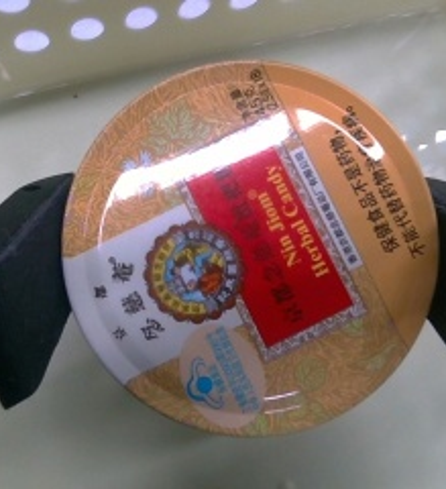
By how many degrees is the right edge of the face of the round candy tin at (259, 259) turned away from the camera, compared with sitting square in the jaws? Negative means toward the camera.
3
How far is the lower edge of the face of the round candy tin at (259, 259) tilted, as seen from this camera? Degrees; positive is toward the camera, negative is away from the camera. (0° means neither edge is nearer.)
2
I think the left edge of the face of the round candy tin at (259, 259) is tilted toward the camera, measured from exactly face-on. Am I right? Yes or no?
yes
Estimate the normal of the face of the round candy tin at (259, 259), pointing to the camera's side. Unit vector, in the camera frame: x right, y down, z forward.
[0.08, -0.07, -0.99]
